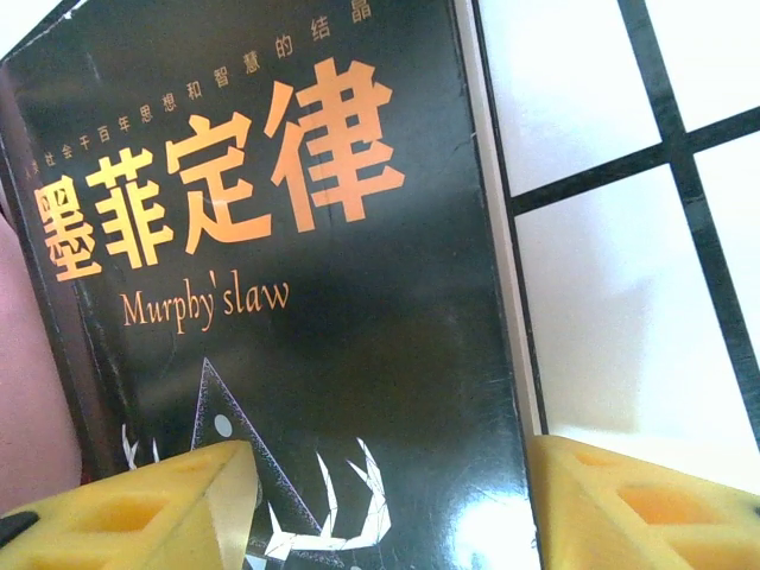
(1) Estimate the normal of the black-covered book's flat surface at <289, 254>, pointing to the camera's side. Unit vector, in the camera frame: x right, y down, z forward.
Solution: (-0.43, 0.12, -0.90)
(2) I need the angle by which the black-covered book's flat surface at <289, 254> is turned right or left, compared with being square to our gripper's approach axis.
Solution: left by 26°
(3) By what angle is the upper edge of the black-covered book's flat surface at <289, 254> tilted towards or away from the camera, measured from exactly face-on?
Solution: towards the camera by 5°
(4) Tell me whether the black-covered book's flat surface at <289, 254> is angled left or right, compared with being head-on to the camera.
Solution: left
